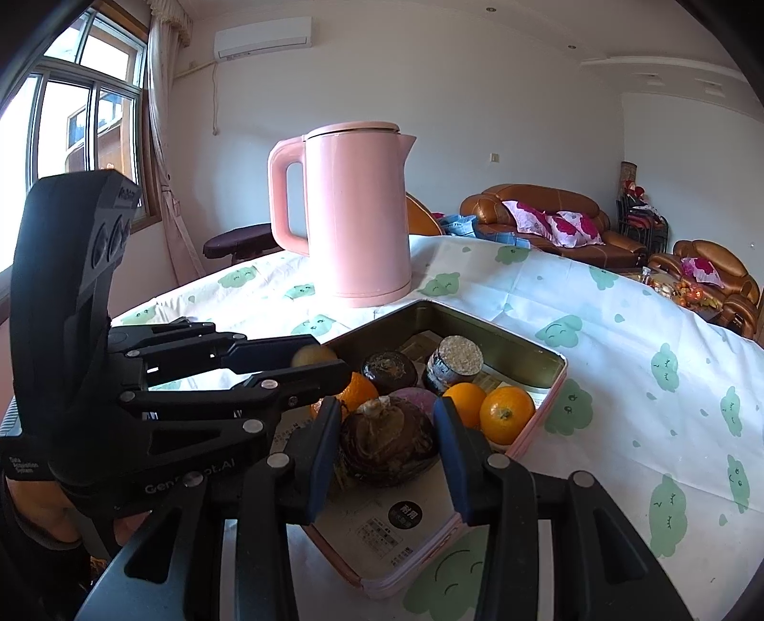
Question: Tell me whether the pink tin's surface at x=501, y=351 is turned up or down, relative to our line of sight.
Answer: Down

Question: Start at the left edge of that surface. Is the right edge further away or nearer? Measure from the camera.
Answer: Nearer

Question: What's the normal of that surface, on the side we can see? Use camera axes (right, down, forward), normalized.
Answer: (-0.75, 0.34, -0.56)

